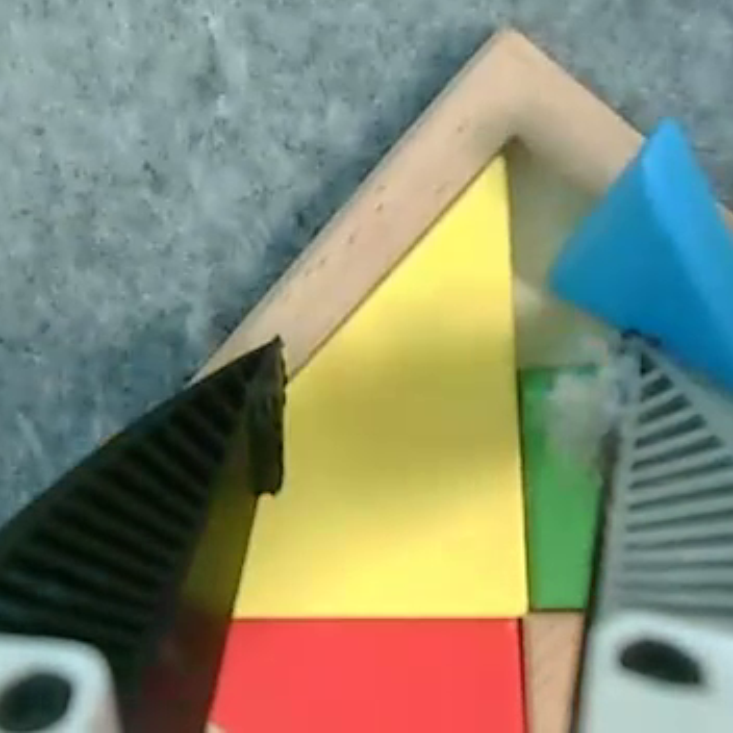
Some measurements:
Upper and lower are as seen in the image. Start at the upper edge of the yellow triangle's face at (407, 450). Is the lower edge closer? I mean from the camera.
No

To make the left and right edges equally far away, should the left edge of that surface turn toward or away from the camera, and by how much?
Turn it 1° toward the camera

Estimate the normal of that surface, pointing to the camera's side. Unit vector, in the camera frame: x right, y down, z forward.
x=-0.05, y=0.45, z=-0.89

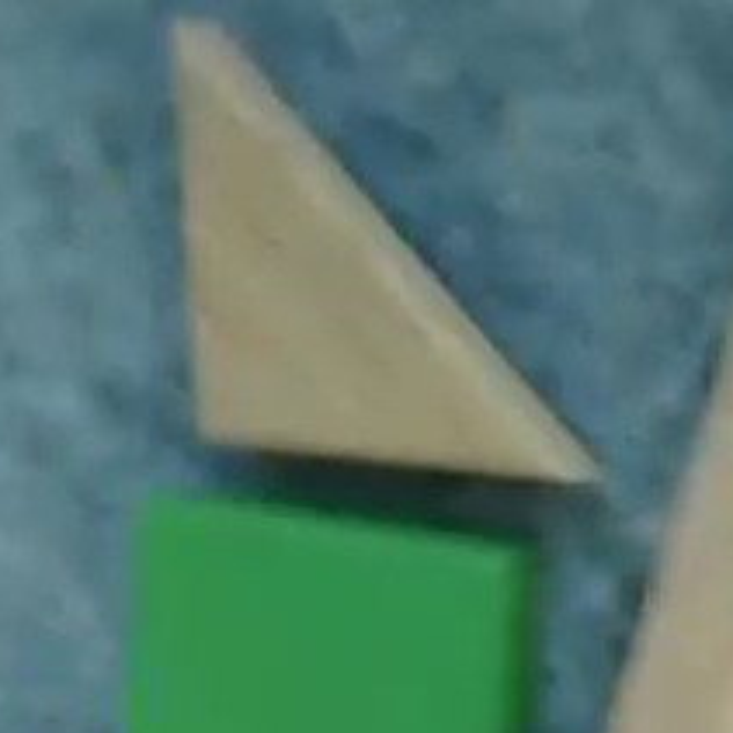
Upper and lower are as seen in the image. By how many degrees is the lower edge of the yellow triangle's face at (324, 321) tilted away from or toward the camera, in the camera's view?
4° toward the camera

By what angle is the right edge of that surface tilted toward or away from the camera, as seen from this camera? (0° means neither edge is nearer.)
28° toward the camera

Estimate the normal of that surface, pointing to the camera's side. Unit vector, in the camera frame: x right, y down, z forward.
x=-0.45, y=-0.04, z=-0.89

